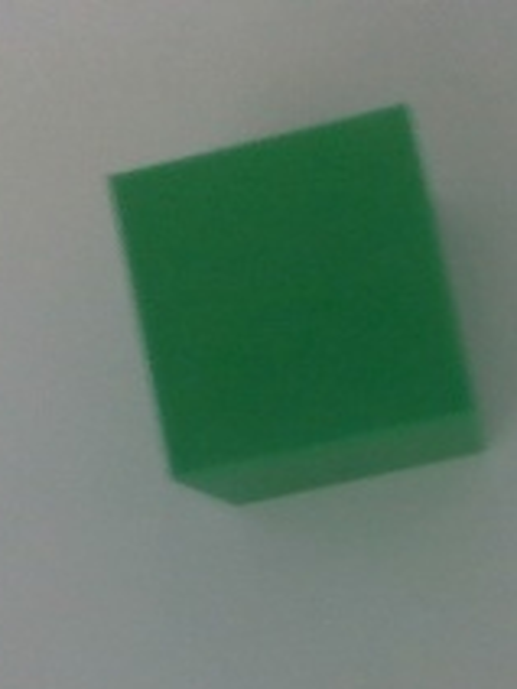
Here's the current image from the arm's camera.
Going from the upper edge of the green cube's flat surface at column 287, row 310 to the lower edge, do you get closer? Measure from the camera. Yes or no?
yes

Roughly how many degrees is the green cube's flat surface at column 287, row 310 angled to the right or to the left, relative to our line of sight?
9 degrees left

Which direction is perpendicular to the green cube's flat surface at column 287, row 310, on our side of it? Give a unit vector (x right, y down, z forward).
(-0.17, -0.16, -0.97)

